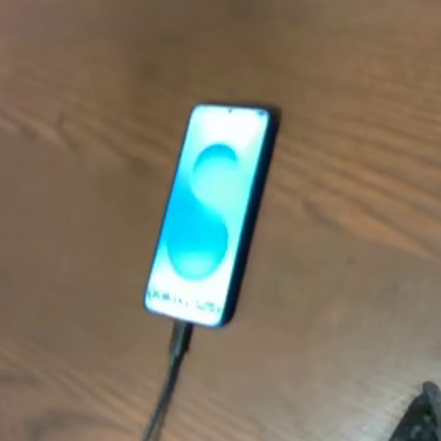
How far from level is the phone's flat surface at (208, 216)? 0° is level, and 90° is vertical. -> 1°
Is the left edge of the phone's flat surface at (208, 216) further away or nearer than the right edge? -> further away
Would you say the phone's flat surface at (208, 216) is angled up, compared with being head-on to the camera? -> yes
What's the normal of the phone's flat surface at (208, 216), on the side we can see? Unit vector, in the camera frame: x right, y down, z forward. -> [-0.66, -0.18, -0.73]
